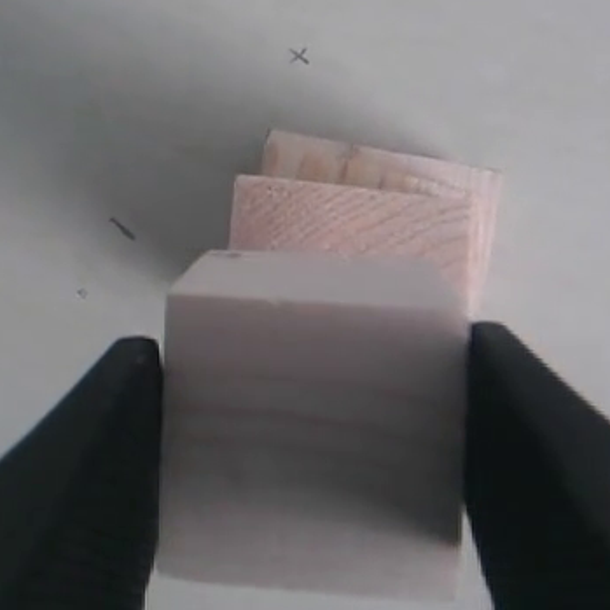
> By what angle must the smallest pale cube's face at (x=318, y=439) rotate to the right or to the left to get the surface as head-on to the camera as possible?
Turn it 1 deg right.
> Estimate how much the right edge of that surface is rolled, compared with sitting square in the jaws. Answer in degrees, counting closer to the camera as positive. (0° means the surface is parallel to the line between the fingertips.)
3
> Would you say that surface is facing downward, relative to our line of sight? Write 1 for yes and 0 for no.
1
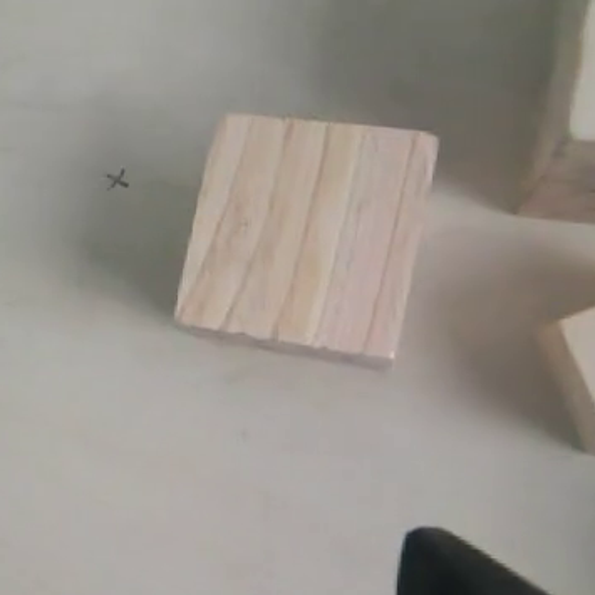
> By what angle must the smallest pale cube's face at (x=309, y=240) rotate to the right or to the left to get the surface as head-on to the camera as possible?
Turn it 3 deg right.
